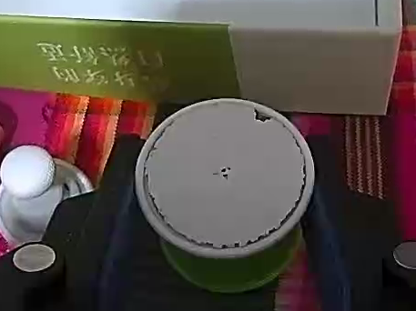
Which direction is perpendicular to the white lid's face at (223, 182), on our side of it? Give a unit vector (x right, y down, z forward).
x=-0.12, y=-0.44, z=-0.89
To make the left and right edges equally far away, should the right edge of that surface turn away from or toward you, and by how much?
turn it 6° away from me
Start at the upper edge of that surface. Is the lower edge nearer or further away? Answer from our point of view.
nearer
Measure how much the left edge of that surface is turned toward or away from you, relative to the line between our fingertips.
7° away from me
